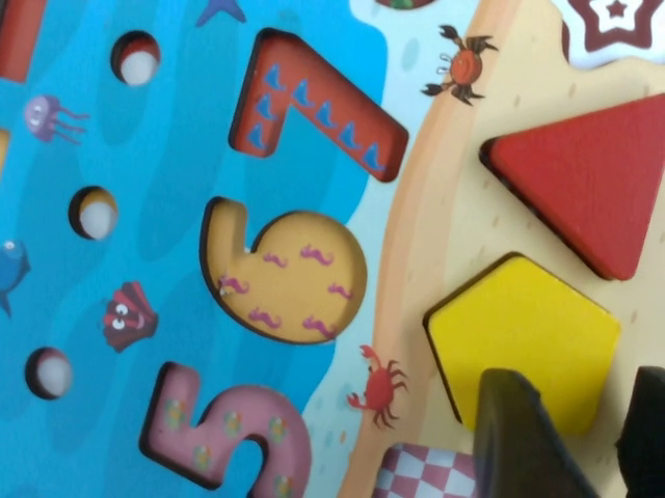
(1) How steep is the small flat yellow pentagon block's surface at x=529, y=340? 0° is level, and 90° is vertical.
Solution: 3 deg
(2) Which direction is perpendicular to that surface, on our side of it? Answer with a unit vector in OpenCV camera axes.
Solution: x=-0.15, y=-0.01, z=-0.99
